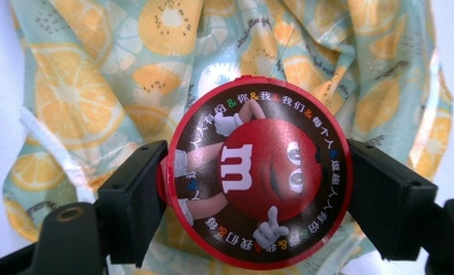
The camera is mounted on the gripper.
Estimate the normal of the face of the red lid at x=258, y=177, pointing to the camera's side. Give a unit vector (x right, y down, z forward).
[0.04, -0.03, -1.00]
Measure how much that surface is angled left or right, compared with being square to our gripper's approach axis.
4 degrees right.
